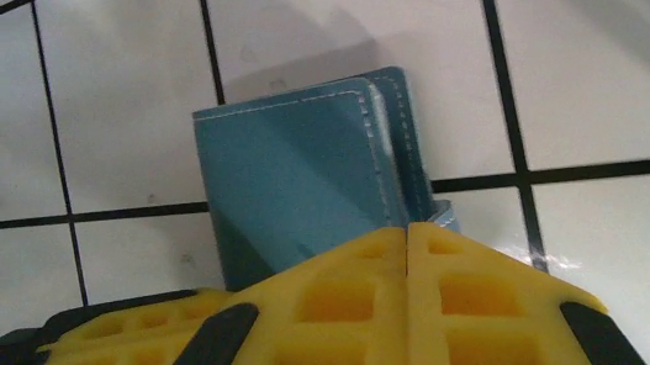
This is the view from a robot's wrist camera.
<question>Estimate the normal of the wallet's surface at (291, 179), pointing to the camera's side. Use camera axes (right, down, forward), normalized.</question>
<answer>x=-0.58, y=0.28, z=-0.76</answer>
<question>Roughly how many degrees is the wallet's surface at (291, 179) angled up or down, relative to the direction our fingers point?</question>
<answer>Up by 21°.</answer>
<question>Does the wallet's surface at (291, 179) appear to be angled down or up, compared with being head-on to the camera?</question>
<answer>Down.</answer>
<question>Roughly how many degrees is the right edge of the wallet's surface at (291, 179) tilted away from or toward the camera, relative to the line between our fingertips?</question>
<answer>Toward by 27°.</answer>
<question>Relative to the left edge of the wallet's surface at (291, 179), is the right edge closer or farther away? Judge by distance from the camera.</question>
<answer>Closer.</answer>
